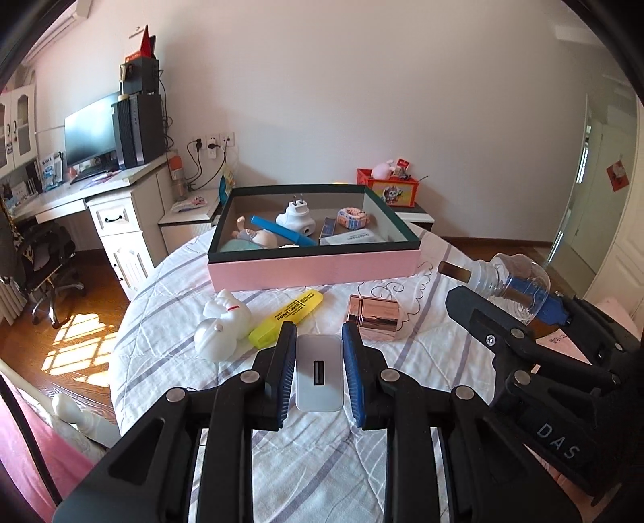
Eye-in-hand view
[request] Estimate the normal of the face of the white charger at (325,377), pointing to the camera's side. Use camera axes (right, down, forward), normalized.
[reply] x=0.02, y=-0.58, z=-0.81
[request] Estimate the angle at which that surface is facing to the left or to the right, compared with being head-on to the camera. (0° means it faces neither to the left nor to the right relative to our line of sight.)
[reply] to the right by 2°
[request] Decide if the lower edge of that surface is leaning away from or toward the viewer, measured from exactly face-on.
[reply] toward the viewer
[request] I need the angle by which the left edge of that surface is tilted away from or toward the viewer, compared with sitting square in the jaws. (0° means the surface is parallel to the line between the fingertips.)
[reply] away from the viewer by 1°
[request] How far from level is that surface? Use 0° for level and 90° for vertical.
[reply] 19°
